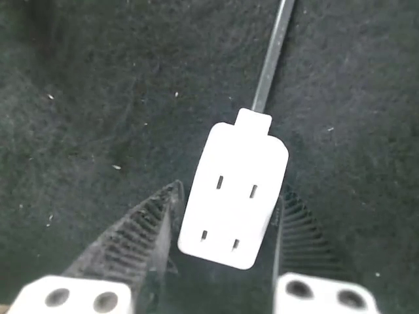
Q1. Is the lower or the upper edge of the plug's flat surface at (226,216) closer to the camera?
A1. upper

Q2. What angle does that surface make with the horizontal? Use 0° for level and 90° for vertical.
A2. 9 degrees

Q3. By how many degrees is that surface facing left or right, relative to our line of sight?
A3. left by 5 degrees

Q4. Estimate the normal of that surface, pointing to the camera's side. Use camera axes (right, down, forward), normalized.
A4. x=-0.14, y=0.14, z=-0.98

